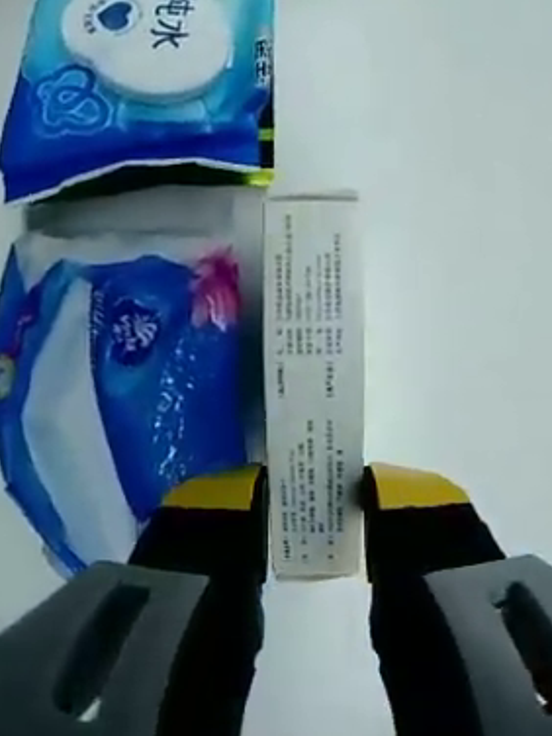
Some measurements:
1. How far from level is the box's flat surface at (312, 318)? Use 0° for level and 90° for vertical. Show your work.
Normal (right, down, forward): [-0.07, 0.14, -0.99]
Up: [0.05, 0.13, -0.99]
Result: 7 degrees
